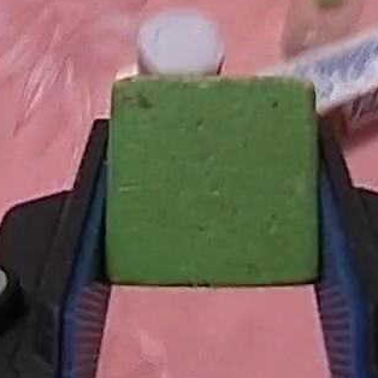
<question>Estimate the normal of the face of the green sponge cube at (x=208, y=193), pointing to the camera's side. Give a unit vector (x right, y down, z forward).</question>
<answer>x=-0.03, y=-0.08, z=-1.00</answer>
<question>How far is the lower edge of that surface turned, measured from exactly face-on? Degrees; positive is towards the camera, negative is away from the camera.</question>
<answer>4</answer>
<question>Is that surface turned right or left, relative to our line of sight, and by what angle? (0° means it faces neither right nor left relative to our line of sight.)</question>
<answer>0 degrees</answer>
